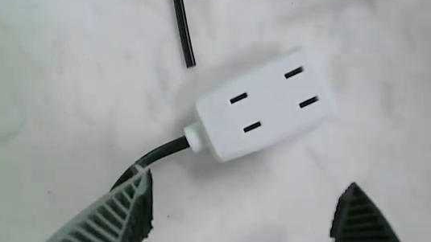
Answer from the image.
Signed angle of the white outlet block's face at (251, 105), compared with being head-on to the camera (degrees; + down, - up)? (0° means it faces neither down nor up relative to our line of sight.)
-4
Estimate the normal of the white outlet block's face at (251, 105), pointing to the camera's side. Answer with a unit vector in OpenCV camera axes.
x=-0.05, y=-0.03, z=-1.00
